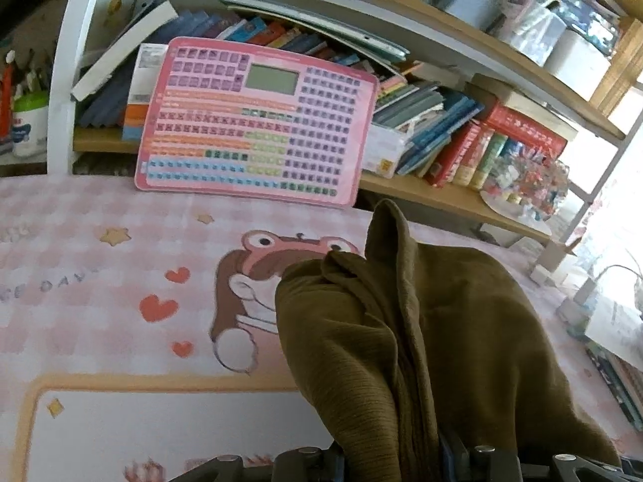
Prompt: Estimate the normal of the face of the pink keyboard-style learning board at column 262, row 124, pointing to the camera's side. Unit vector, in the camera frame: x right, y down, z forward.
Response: [0.33, 0.12, -0.94]

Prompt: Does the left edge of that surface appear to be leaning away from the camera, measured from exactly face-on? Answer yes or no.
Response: no

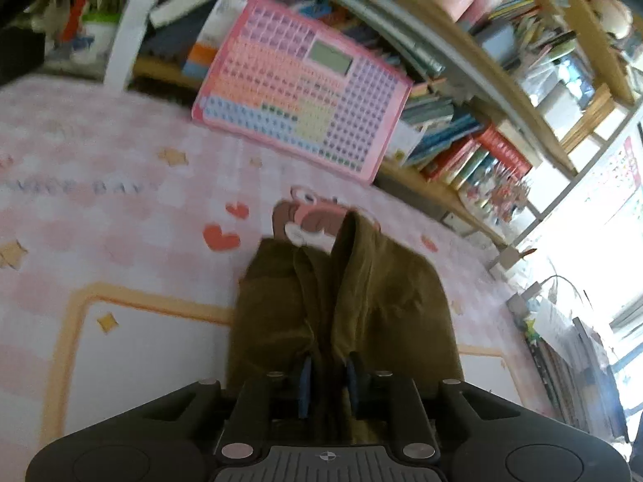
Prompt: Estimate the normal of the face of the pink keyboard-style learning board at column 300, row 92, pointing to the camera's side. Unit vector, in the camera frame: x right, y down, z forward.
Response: [0.41, 0.31, -0.86]

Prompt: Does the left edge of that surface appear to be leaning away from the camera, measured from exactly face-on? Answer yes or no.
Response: no

